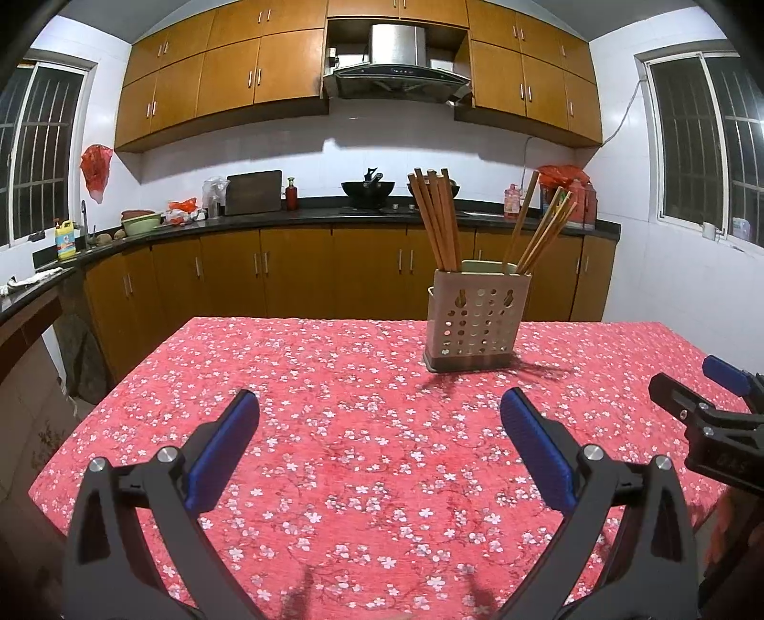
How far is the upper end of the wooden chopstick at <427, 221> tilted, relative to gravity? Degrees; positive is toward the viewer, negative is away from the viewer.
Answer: 21
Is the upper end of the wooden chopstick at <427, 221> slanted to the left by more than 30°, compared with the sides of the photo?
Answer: No.
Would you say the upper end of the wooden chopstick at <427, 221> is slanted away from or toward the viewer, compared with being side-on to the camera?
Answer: Toward.
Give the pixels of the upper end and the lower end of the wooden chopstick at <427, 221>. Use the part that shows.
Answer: <411, 173> and <442, 270>
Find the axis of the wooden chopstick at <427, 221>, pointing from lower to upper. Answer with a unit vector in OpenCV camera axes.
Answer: x=-0.35, y=-0.73, z=-0.59
